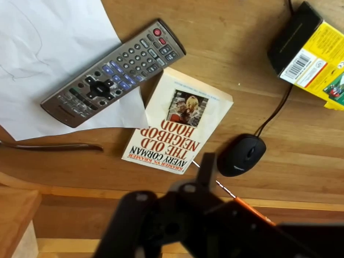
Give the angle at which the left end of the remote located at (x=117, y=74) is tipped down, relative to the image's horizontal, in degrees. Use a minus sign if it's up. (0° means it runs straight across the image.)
36
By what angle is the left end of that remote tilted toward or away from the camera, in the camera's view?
27 degrees away from the camera.
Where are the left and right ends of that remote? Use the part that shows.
(x=54, y=119) and (x=174, y=33)
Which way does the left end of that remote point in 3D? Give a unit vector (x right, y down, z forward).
(-0.77, 0.50, 0.40)
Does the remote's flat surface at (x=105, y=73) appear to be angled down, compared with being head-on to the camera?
Yes.
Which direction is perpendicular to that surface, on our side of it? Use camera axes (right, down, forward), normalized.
(-0.03, 0.60, -0.80)
